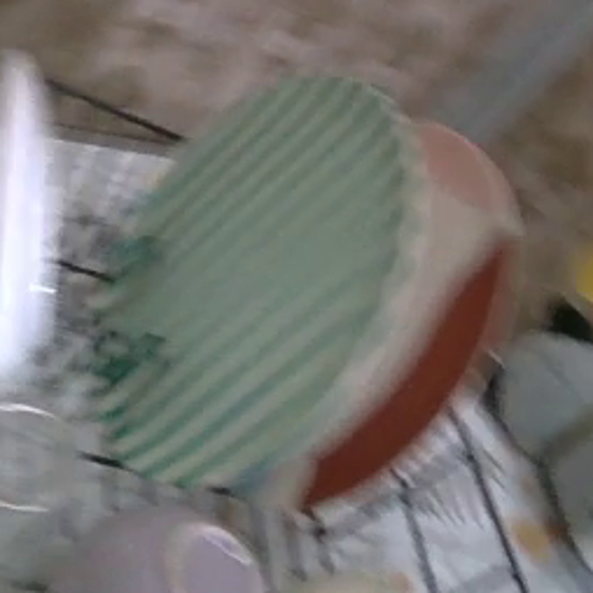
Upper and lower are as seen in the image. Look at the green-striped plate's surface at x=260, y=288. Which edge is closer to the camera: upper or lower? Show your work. Normal (right, down, forward): (-0.64, -0.39, -0.66)
Result: lower
